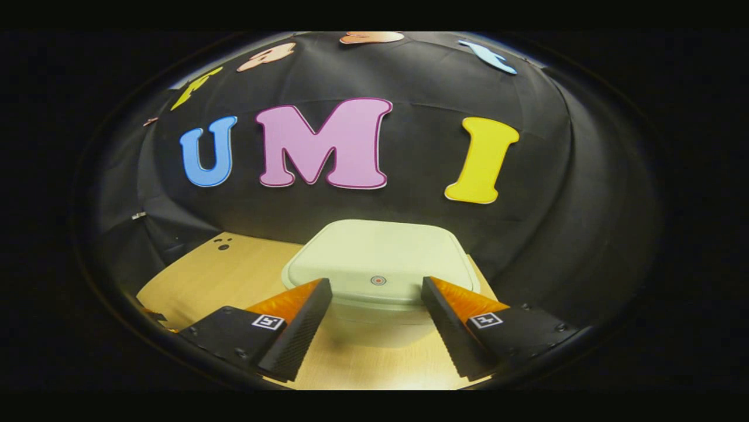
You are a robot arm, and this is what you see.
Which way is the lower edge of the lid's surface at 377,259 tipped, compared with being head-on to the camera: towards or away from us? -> towards us
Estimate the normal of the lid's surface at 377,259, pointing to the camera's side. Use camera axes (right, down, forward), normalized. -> [0.04, -0.94, -0.34]
